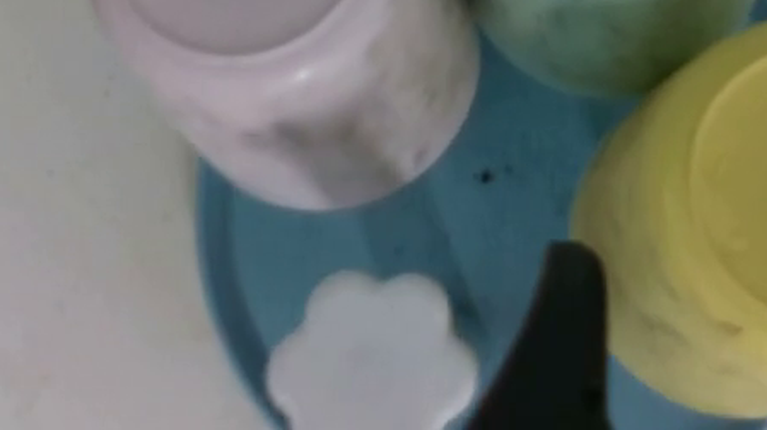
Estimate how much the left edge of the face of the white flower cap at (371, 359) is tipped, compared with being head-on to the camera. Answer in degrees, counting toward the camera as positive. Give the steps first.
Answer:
Normal (right, down, forward): x=-0.03, y=-0.21, z=-0.98
Result: -2
